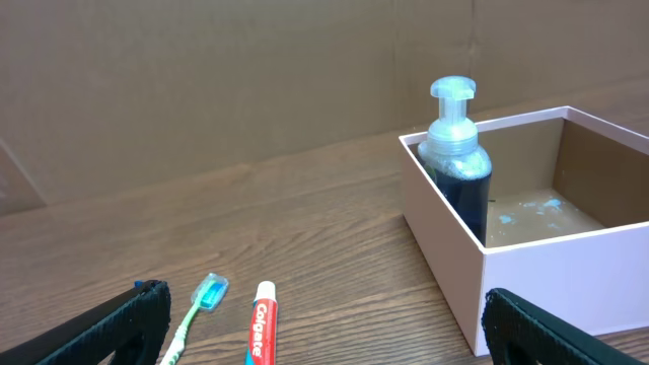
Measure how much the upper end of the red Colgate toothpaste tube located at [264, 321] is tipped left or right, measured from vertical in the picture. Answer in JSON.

{"direction": "right", "degrees": 4}

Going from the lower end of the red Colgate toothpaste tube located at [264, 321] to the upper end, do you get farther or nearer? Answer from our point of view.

Farther.

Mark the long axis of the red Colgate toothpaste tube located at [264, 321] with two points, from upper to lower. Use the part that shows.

[267, 281] and [260, 364]

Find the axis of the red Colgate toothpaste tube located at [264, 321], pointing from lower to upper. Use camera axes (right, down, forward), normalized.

(-0.08, -0.59, 0.81)

